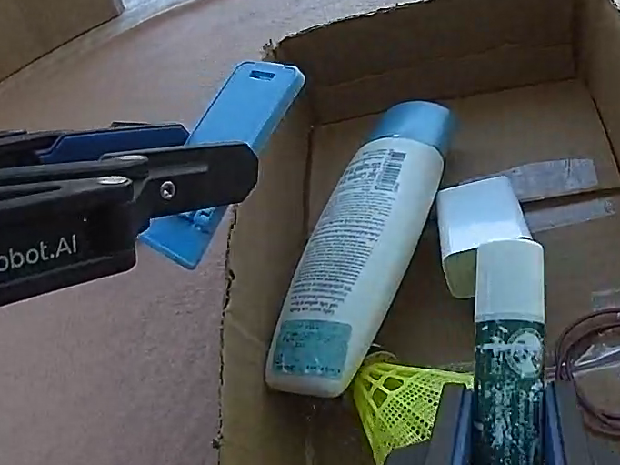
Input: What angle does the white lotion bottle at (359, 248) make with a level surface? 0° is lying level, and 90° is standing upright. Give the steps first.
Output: Ends: upper (436, 103); lower (290, 396)
Axis, lower to upper (right, down, forward): [0.44, -0.78, 0.45]
Up: [-0.36, -0.53, -0.77]
Result: 5 deg.
